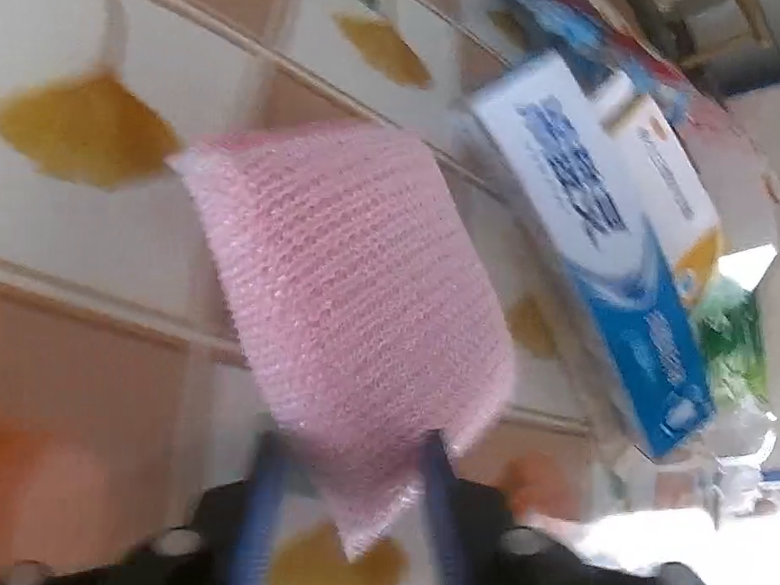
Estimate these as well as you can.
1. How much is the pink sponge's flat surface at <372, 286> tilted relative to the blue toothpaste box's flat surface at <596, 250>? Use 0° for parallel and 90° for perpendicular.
45°.
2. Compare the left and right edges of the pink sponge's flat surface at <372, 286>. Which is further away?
The right edge.
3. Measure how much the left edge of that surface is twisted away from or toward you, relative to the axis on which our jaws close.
35° toward me.
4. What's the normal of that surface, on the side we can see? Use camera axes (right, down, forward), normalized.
(0.64, -0.25, -0.73)
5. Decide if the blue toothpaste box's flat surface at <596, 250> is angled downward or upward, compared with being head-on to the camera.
Downward.
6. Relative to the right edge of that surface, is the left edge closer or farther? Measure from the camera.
Closer.
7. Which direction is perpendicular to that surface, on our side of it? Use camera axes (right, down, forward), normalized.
(0.08, 0.20, -0.98)
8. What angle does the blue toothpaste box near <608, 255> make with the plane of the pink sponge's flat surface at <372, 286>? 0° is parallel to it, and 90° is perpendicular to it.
2°.
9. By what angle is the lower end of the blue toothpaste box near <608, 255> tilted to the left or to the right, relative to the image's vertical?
23° to the right.
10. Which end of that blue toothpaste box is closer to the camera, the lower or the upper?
The upper end.
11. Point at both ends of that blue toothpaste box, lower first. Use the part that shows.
<676, 451> and <514, 69>
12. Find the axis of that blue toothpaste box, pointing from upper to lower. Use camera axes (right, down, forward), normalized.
(0.50, 0.84, 0.22)
